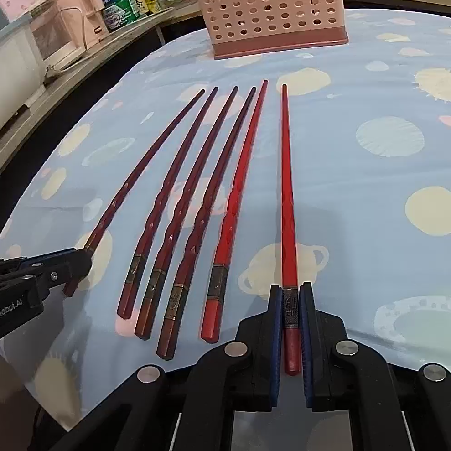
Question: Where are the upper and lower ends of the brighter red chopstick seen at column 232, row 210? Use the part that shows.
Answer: column 266, row 80 and column 208, row 342

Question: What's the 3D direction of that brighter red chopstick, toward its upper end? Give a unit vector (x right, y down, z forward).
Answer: (0.18, -0.82, 0.54)

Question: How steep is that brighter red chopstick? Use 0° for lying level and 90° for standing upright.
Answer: 0 degrees

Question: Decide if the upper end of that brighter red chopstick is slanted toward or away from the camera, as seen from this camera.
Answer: Away

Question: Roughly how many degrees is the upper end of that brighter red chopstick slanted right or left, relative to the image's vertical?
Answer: Right by 12 degrees

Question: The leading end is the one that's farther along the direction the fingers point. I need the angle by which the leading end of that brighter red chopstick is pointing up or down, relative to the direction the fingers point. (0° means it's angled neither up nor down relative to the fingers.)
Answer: Up by 41 degrees

